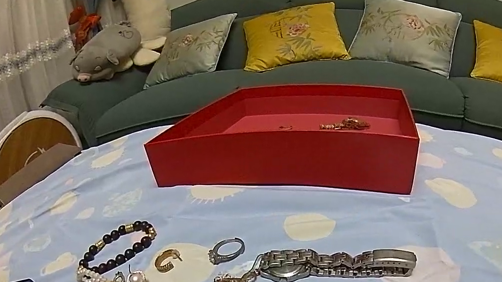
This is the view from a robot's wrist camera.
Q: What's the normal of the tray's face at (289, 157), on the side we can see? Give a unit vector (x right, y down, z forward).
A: (-0.35, 0.35, -0.87)
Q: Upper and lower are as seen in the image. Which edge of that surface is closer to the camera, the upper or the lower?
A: The upper edge.
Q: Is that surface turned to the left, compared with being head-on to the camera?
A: Yep.
